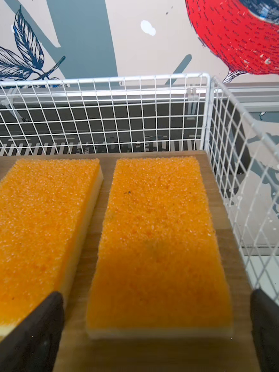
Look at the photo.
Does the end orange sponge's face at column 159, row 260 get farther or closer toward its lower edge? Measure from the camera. closer
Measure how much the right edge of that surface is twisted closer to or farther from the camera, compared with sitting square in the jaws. 1° closer
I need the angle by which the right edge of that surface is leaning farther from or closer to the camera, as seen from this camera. 0°
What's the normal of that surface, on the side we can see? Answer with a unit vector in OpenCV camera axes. [-0.06, -0.73, -0.68]
